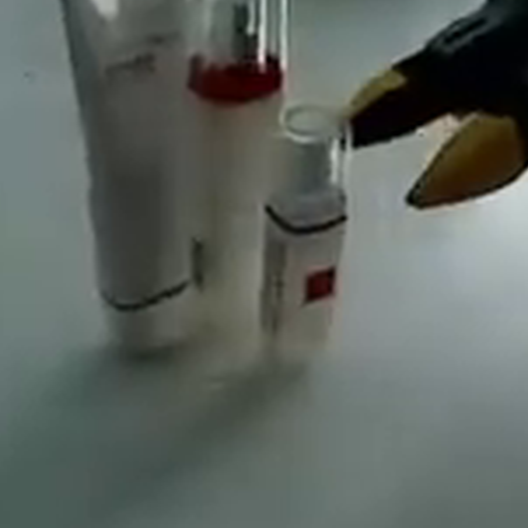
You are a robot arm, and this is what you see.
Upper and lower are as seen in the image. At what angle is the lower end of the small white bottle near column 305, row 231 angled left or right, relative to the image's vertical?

Left by 4 degrees.

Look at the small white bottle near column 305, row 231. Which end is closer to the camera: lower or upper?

The upper end.

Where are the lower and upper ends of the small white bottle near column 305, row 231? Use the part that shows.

column 295, row 356 and column 313, row 106

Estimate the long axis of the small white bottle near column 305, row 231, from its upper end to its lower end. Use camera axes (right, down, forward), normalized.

[-0.04, 0.87, 0.49]

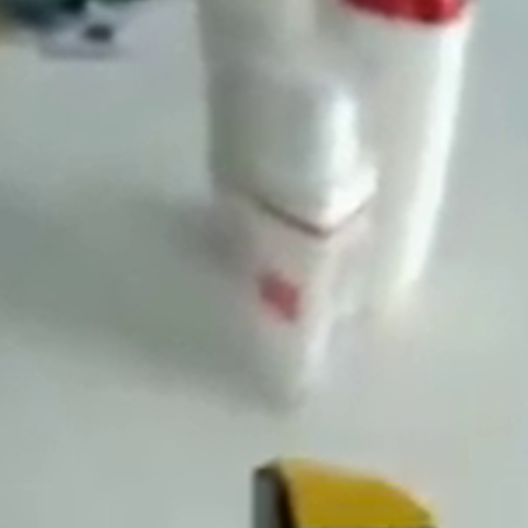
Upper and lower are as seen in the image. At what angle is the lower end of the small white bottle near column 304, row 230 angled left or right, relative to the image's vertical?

Left by 3 degrees.

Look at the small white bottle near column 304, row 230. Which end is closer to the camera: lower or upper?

The upper end.

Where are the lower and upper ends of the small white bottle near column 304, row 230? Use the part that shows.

column 290, row 397 and column 305, row 63

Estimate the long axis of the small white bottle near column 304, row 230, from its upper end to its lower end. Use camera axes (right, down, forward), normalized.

[-0.01, 0.81, 0.59]

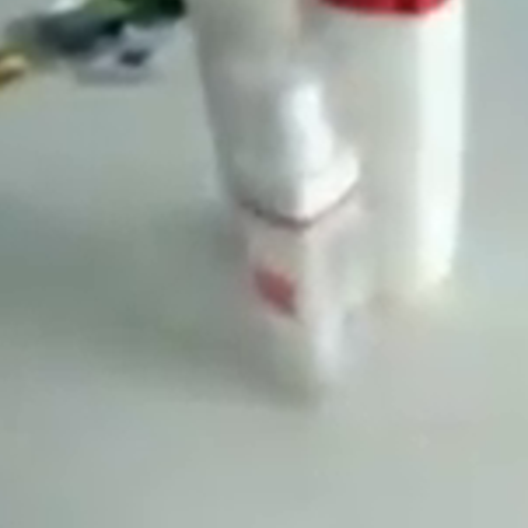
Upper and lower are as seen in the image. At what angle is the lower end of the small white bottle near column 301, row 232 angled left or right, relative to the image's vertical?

Right by 7 degrees.

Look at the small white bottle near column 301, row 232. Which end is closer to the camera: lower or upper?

The upper end.

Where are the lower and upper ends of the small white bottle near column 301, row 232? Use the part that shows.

column 319, row 392 and column 278, row 72

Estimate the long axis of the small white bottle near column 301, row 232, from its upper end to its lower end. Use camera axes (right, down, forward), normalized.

[0.13, 0.78, 0.61]

